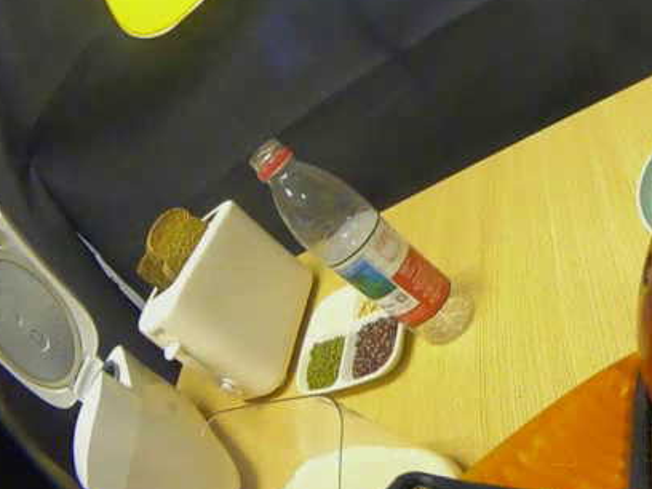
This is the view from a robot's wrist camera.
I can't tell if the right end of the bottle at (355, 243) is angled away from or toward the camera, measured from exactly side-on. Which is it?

Away.

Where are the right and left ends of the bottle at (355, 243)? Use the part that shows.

(459, 329) and (262, 147)

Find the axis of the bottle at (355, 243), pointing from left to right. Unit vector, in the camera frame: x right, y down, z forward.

x=0.71, y=0.69, z=0.15

